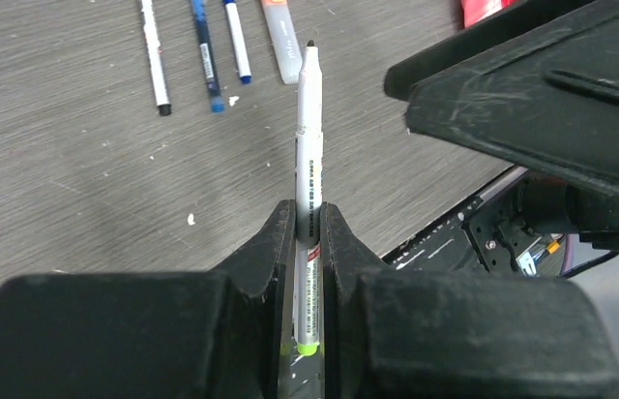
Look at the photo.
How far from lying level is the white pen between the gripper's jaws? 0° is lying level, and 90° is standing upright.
24°
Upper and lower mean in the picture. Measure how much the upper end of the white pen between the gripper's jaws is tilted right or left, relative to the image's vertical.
right by 1°
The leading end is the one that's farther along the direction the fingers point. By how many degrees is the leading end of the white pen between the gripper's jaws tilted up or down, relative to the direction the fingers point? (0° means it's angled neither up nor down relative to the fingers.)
up by 57°
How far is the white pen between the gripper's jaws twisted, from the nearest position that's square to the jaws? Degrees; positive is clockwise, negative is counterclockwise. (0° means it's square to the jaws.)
0
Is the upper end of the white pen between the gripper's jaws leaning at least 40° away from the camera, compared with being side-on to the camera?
no
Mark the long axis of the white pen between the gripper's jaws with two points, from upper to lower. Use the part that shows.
column 310, row 41 and column 307, row 354
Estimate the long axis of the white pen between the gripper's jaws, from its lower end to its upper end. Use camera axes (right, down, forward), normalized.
(0.01, -0.93, -0.38)
